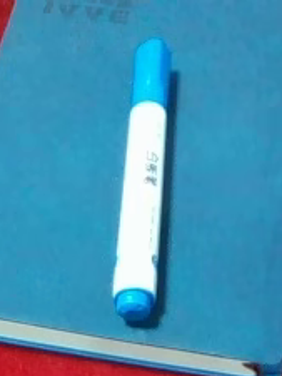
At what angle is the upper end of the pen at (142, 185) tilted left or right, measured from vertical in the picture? 4 deg right
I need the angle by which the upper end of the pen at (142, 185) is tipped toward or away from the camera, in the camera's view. 43 deg away
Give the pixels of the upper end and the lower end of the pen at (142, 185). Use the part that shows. (153, 38) and (132, 322)
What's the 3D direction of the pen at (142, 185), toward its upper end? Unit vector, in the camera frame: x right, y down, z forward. (0.05, -0.74, 0.67)
